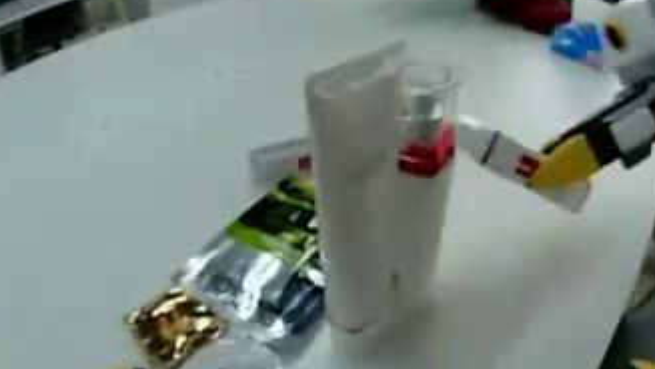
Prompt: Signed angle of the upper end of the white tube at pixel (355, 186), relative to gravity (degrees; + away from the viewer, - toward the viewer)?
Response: 3

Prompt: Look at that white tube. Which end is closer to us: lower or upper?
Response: upper

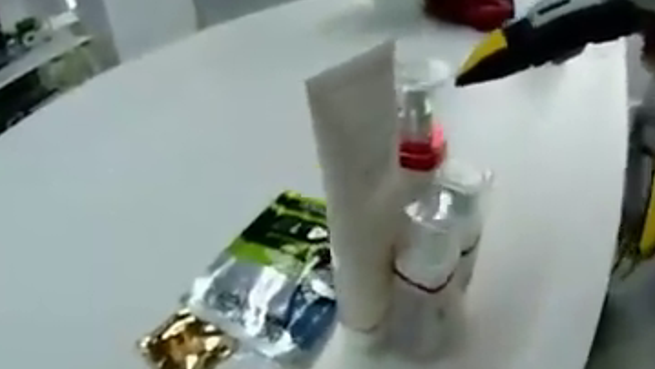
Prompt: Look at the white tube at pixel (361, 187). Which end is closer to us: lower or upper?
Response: upper

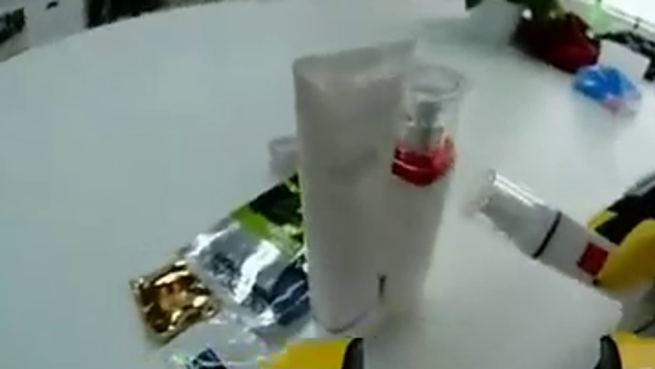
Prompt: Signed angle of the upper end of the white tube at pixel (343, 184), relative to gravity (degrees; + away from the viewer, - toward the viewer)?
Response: 4

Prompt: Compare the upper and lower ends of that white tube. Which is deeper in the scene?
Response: lower

